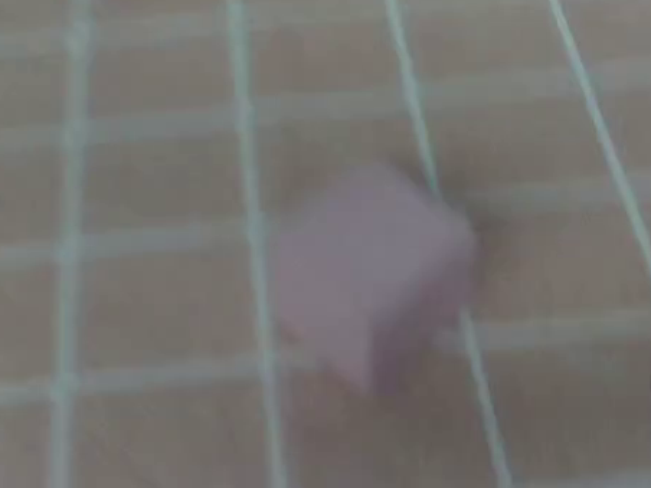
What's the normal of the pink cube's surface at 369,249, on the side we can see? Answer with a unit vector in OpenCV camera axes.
(-0.04, -0.59, -0.80)
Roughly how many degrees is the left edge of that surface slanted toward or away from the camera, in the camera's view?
1° away
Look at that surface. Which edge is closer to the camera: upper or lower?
Lower
